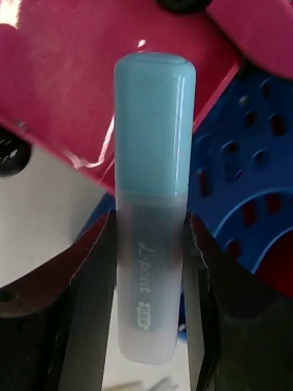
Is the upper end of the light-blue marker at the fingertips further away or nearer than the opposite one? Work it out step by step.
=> Ends: upper x=155, y=52; lower x=145, y=363
Axis, lower to upper (right, down, forward): (0.02, -0.91, -0.42)
Result: nearer
